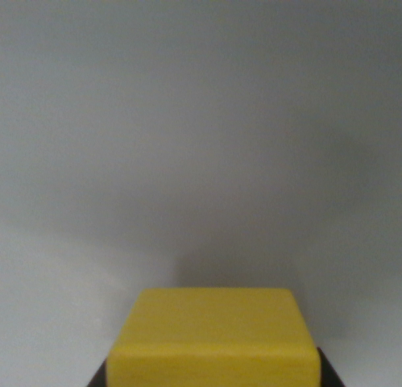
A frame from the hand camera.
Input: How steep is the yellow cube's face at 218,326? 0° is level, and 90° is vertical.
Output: 90°
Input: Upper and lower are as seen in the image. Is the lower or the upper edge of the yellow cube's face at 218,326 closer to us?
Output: the lower edge
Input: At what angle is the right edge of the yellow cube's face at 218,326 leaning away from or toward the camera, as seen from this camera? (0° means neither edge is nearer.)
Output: away from the camera by 3°
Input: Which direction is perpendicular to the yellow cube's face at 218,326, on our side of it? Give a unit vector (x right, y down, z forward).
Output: (0.01, -0.99, -0.13)
